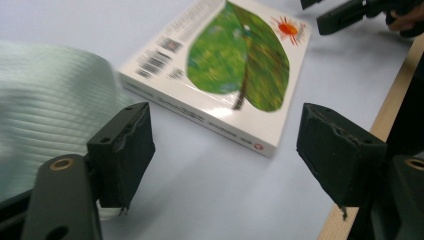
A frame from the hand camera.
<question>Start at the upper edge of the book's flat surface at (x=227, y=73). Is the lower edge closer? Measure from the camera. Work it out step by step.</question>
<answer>Normal (right, down, forward): (0.18, -0.54, -0.82)
Result: yes</answer>
